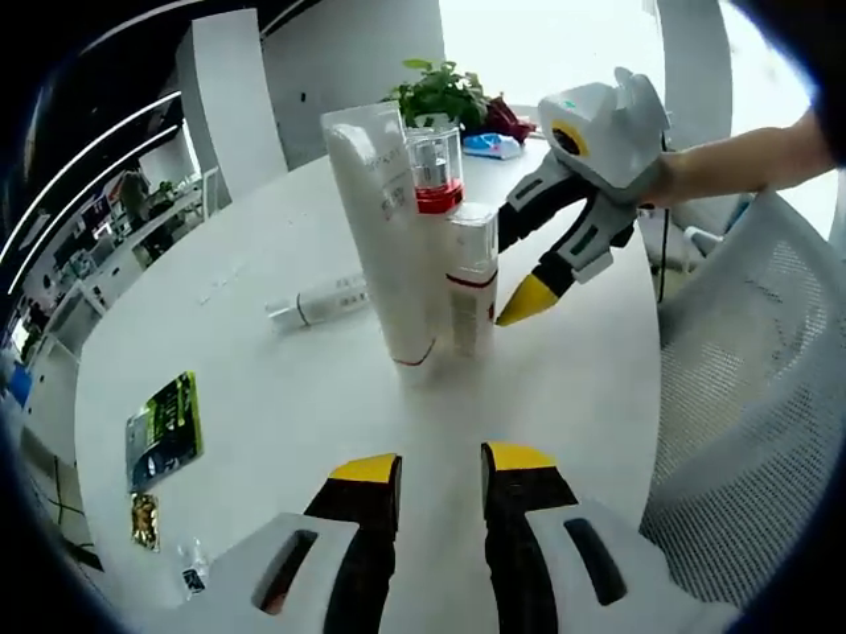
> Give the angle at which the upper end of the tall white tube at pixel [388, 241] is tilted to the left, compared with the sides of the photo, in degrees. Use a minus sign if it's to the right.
11
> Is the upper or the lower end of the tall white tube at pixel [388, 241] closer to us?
upper
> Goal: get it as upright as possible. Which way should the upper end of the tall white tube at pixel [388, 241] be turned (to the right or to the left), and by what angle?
turn it 1 deg left
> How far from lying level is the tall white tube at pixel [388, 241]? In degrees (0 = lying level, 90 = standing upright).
86 deg
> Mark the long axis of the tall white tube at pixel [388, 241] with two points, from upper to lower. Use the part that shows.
[364, 105] and [417, 379]
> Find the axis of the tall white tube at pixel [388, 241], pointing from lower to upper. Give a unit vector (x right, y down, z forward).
x=-0.12, y=-0.75, z=-0.66
